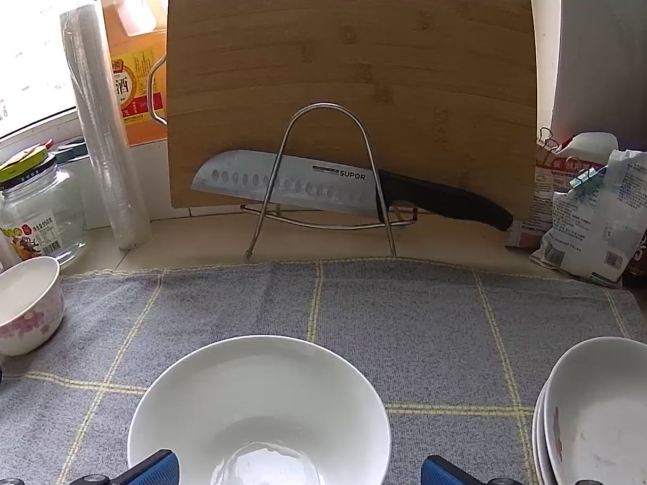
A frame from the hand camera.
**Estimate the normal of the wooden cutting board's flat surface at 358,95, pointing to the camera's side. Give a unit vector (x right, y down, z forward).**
x=-0.08, y=0.19, z=-0.98

